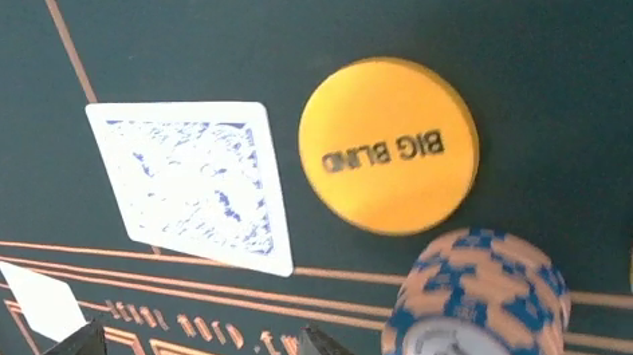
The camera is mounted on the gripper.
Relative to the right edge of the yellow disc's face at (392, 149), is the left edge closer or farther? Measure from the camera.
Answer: Farther.
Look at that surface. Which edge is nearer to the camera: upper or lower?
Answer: The upper edge.
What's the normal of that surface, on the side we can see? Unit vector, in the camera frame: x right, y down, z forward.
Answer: x=-0.50, y=0.39, z=-0.78
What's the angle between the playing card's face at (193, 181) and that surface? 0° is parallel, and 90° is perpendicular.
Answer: 1°.
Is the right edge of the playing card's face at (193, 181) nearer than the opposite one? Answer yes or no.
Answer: Yes.
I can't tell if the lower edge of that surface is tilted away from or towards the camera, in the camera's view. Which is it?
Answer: Away from the camera.
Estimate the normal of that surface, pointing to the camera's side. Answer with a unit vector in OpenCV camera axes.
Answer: x=-0.49, y=0.41, z=-0.77
